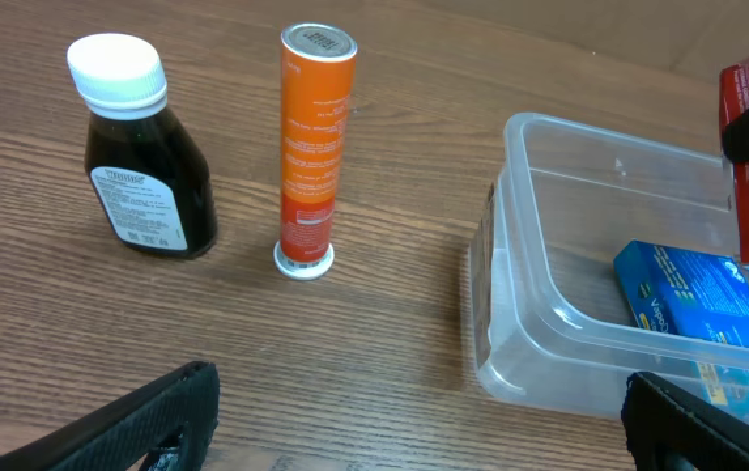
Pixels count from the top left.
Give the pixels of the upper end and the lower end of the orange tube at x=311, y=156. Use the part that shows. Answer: x=318, y=24 and x=304, y=278
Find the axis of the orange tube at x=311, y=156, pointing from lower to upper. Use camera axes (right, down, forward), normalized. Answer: [0.15, -0.63, -0.76]
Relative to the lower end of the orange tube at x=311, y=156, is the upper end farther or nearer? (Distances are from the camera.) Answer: Nearer
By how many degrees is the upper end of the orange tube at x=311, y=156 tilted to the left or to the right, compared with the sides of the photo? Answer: To the right by 3°
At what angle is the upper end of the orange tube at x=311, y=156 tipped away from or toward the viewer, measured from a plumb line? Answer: 0°
